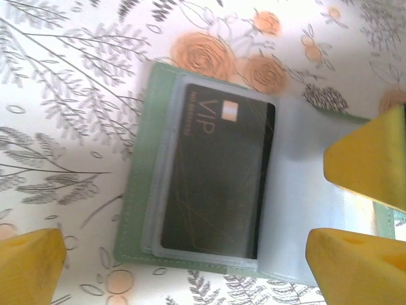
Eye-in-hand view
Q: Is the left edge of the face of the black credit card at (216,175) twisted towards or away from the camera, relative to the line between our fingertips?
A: towards
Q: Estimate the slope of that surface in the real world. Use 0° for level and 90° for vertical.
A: 3°
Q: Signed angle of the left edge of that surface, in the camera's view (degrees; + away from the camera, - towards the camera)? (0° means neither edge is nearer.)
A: -14
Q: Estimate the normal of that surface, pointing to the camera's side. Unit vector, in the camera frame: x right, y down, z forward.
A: [0.18, -0.18, -0.97]
